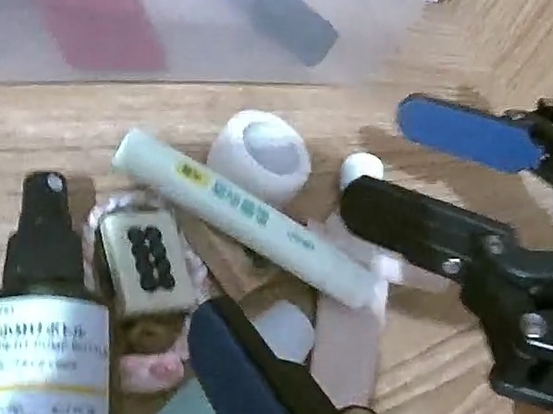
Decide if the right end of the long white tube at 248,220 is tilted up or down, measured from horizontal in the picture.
Down.

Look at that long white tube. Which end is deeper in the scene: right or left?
Right.

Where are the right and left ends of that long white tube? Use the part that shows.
373,299 and 120,143

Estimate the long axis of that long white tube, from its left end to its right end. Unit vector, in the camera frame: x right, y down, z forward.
x=0.81, y=0.49, z=0.34

